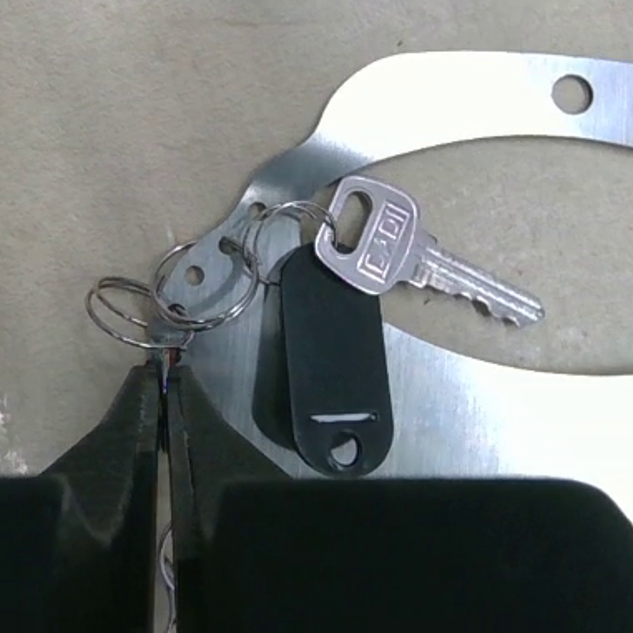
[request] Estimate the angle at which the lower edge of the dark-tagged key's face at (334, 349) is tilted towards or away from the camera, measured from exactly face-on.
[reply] 4° towards
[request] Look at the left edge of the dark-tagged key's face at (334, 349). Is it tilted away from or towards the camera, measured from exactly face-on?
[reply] Towards
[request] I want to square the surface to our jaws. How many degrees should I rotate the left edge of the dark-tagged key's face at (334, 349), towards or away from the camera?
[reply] Turn it 3° away from the camera
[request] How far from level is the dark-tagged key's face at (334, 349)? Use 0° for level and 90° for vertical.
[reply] 10°
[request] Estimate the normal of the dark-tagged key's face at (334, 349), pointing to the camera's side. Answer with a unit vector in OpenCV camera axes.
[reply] [0.24, -0.11, -0.97]
